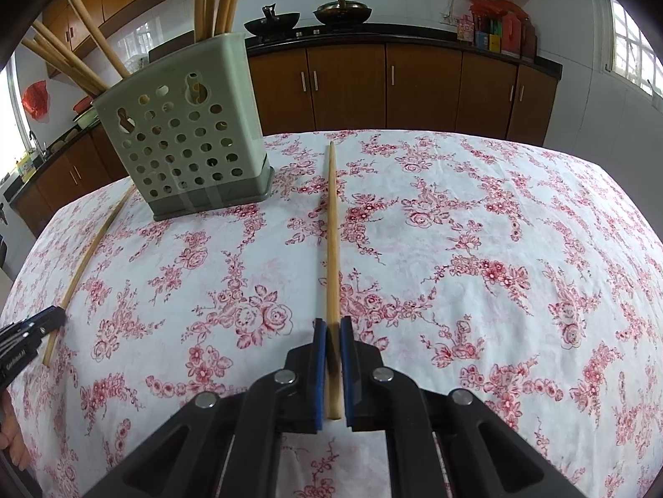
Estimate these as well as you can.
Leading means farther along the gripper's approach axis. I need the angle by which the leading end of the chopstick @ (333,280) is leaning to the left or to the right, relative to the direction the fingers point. 1° left.
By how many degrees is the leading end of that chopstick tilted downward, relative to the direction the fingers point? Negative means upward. -36
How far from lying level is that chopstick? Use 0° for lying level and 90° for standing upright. 0°.
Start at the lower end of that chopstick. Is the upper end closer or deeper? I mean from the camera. Deeper.
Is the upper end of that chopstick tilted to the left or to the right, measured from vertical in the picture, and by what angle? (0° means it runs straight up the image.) 1° left.
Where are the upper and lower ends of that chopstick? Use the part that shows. (331,141) and (335,419)
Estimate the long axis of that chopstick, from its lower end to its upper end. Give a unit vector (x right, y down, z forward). (-0.01, -0.73, 0.68)
